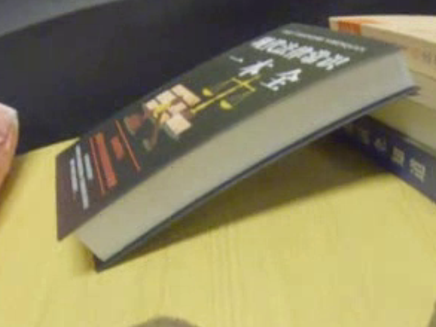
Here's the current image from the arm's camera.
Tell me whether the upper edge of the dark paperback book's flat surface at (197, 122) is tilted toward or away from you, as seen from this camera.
Away
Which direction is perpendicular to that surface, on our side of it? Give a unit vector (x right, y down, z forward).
x=-0.50, y=-0.71, z=-0.50
